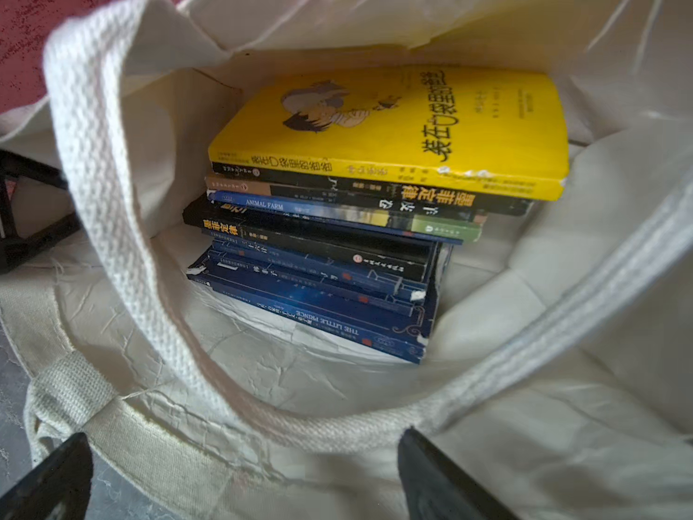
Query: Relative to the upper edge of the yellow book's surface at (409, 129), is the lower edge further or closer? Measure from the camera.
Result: closer
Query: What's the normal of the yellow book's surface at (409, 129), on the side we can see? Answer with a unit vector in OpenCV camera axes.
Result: [0.06, -0.65, -0.76]
